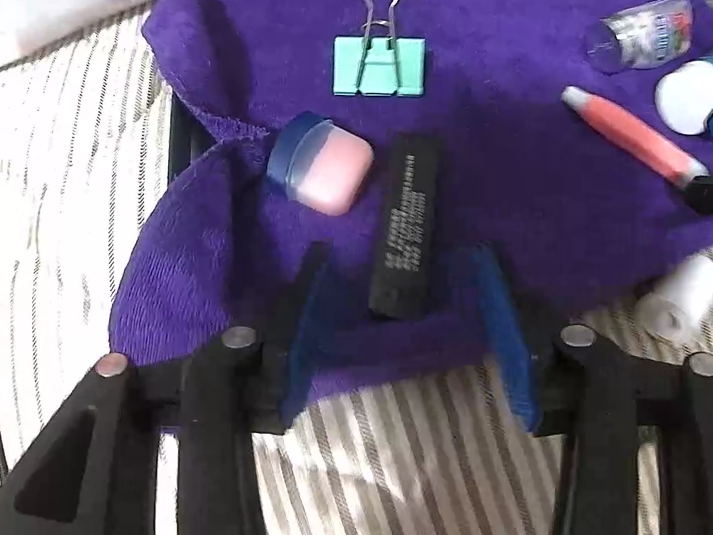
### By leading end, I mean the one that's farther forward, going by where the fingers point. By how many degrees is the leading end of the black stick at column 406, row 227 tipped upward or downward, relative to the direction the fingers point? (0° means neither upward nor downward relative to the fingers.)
40 degrees up.

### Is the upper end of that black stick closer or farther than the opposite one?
Farther.

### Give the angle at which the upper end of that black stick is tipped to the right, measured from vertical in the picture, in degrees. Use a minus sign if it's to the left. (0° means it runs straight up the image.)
6

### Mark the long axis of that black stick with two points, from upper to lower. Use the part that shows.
column 416, row 134 and column 396, row 320

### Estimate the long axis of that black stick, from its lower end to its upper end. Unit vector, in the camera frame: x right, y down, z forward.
x=0.15, y=-0.94, z=0.29

